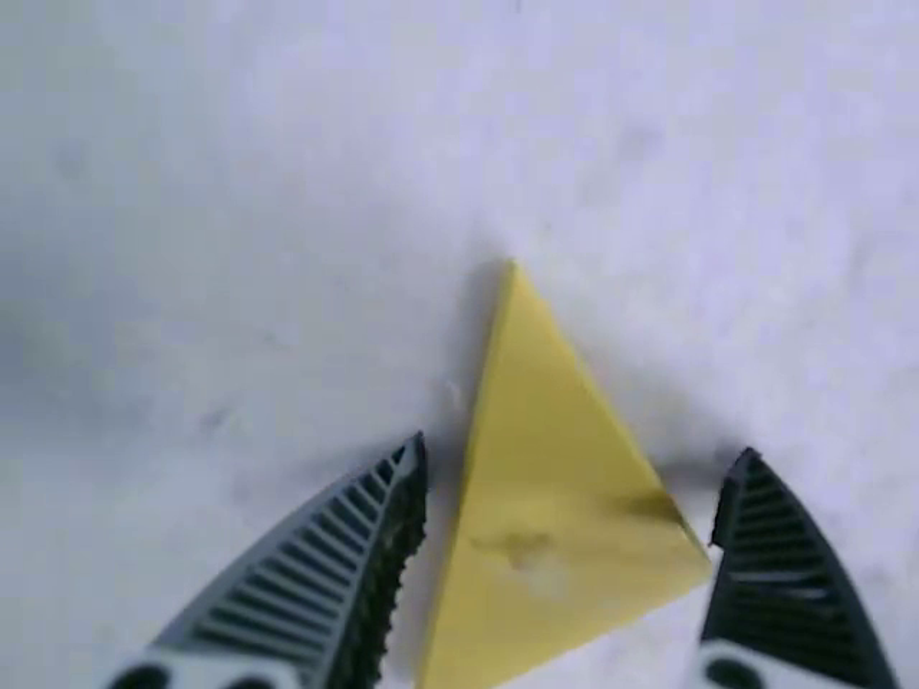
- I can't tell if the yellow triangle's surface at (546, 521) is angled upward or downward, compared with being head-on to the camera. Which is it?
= downward
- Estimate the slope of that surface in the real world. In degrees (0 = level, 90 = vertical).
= 2 degrees
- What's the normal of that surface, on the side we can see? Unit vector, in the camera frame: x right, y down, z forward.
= (-0.03, 0.32, -0.95)
